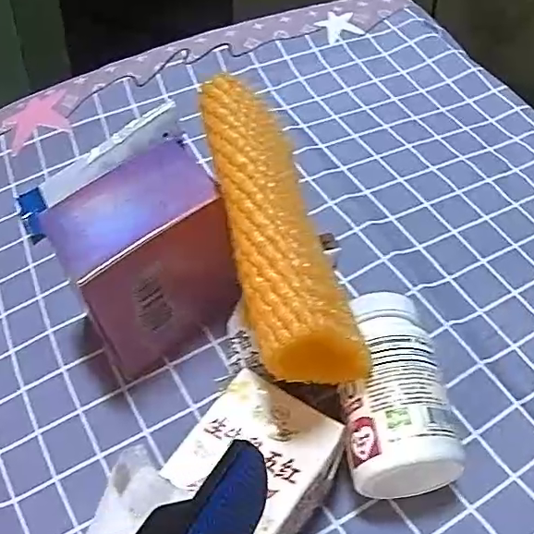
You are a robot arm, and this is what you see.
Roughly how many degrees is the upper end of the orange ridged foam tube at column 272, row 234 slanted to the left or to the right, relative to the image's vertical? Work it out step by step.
Ends: upper column 231, row 72; lower column 322, row 394
Result: 16° left
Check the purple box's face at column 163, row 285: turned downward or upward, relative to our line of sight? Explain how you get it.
Normal (right, down, forward): x=0.61, y=0.56, z=-0.56
Result: Down
